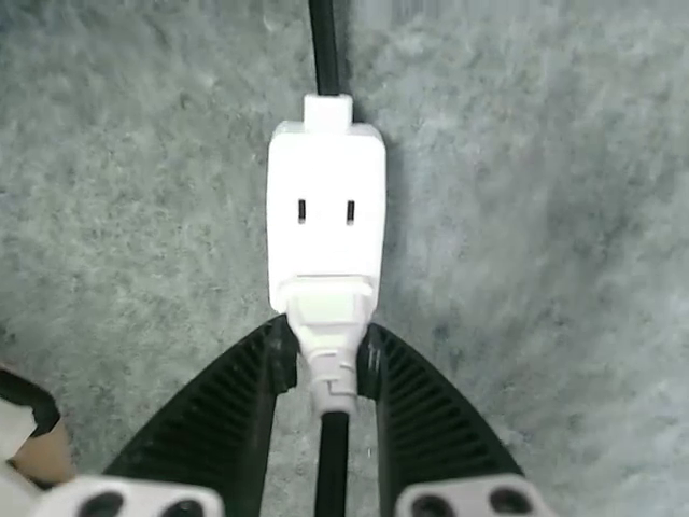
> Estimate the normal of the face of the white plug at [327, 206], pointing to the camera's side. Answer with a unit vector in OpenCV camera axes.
(-0.02, 0.32, -0.95)
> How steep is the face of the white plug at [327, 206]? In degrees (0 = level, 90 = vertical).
9°
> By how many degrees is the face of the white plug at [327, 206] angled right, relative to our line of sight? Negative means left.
-3
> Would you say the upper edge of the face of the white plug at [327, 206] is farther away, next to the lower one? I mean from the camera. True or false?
False
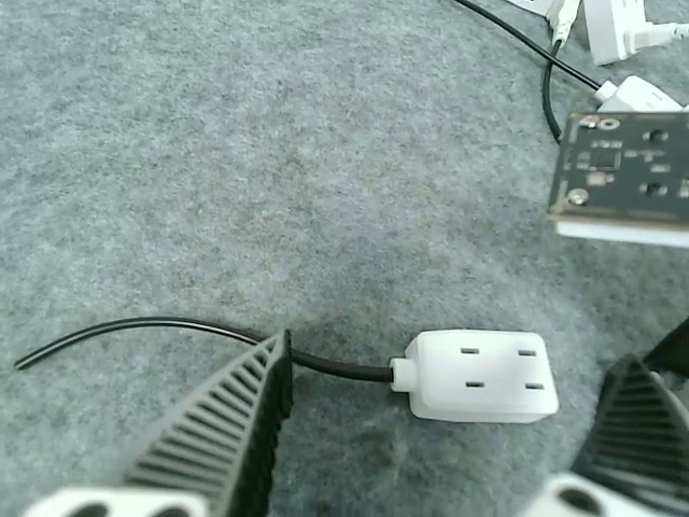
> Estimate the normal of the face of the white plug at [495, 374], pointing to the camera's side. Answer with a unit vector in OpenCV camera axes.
(0.13, -0.50, -0.86)
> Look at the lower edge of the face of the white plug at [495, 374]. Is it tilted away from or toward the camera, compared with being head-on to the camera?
Toward
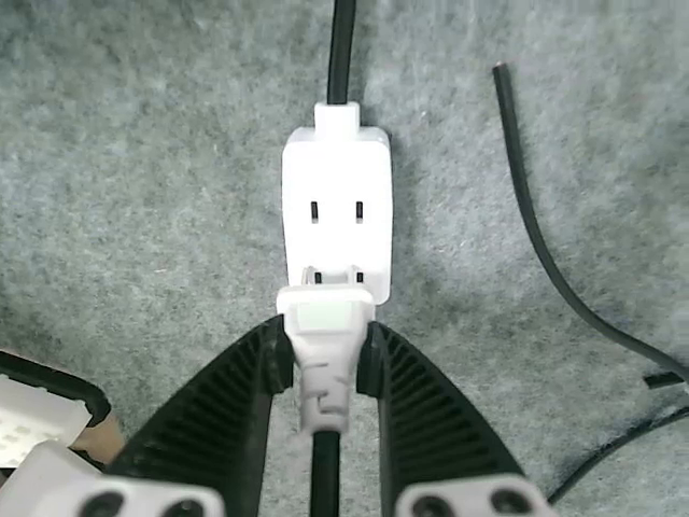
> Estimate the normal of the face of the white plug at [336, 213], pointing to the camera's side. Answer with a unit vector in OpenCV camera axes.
(-0.05, 0.43, -0.90)
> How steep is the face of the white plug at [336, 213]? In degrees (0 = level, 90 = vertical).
5°
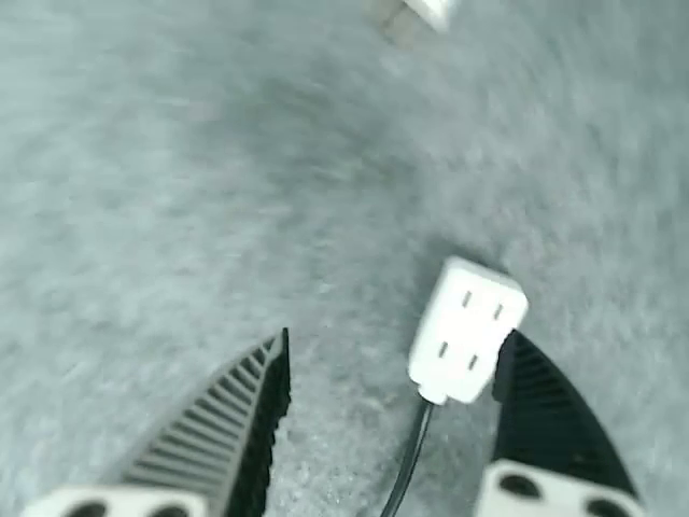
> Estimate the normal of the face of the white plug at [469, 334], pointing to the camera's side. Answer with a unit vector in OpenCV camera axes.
(-0.19, 0.23, -0.96)
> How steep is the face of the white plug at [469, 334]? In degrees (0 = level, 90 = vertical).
4°
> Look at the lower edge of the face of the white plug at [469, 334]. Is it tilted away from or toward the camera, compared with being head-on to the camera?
Away
